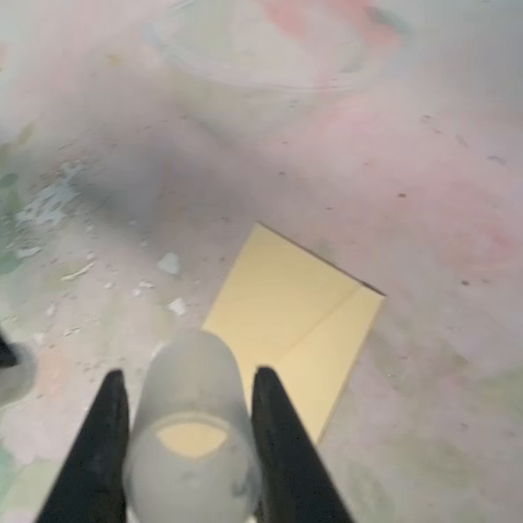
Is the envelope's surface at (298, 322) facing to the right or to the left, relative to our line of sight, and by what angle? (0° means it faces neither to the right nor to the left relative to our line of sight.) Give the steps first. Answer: Normal (right, down, forward): (-0.25, -0.17, -0.95)
Result: Left by 11°.
